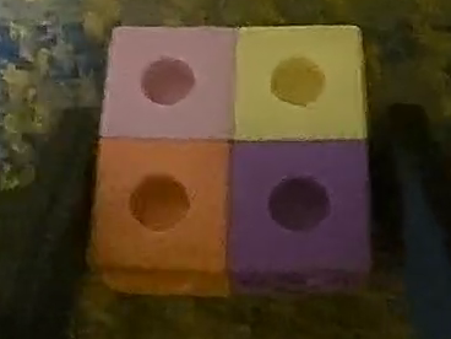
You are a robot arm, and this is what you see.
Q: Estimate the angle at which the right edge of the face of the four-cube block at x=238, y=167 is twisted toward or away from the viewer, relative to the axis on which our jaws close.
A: 2 degrees toward.
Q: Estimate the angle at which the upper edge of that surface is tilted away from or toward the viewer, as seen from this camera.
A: 19 degrees away.
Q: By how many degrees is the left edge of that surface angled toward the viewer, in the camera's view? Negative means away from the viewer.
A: -2
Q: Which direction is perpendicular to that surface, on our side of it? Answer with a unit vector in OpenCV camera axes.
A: (-0.04, -0.32, -0.95)
